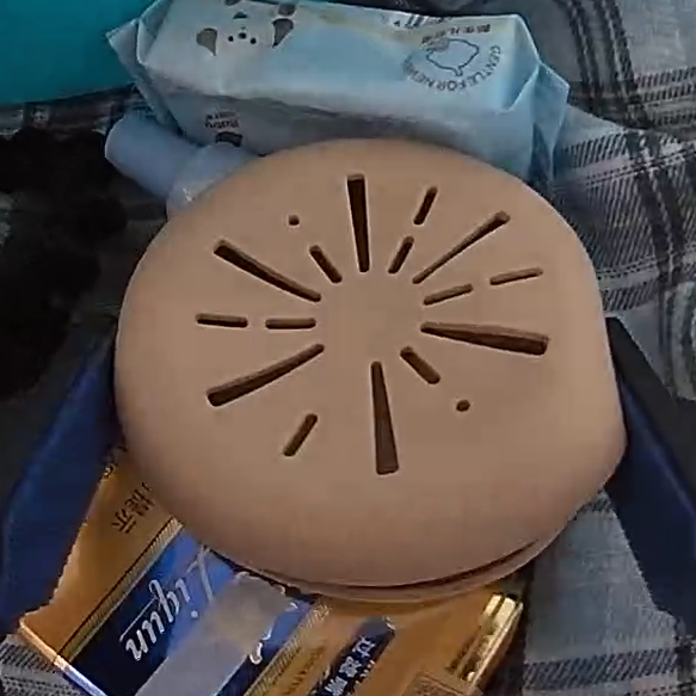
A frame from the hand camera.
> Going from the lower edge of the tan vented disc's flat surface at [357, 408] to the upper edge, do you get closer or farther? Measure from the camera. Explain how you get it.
Normal (right, down, forward): x=-0.09, y=-0.47, z=-0.88
Result: farther
